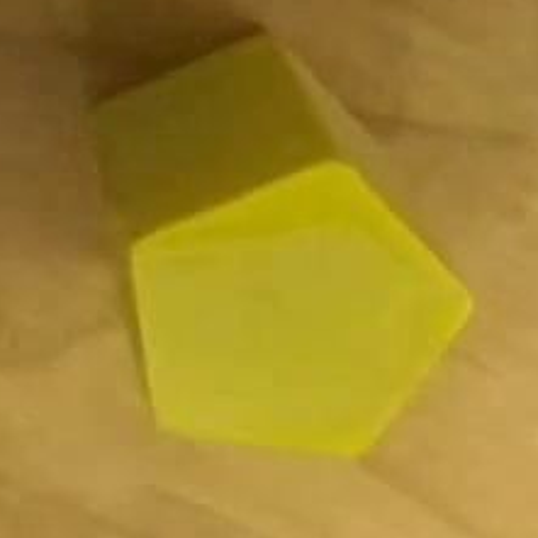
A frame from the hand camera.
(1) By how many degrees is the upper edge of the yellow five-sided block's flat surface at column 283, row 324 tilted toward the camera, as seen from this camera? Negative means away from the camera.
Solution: 32
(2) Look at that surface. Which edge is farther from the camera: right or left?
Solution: the right edge
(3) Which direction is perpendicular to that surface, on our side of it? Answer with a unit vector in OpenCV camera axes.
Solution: x=0.19, y=0.49, z=-0.85
